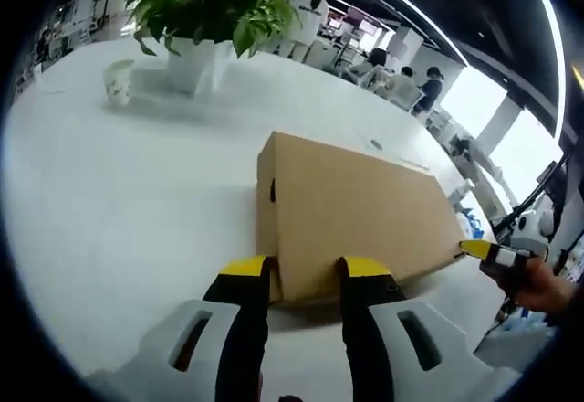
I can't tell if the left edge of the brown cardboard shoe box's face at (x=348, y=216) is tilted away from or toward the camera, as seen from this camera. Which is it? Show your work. Normal (right, down, forward): (0.34, -0.47, -0.82)
Result: toward the camera
